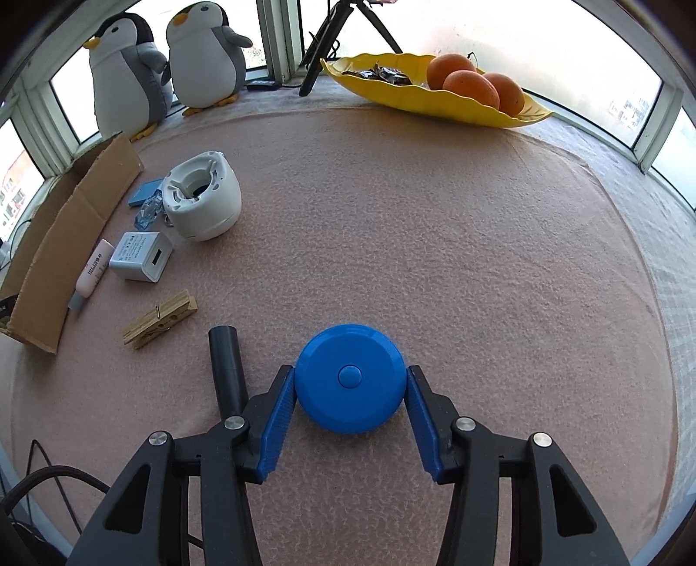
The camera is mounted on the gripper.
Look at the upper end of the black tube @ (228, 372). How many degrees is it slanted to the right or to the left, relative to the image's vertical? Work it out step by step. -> Ends: upper (222, 325); lower (236, 417)
Result: To the left by 9°
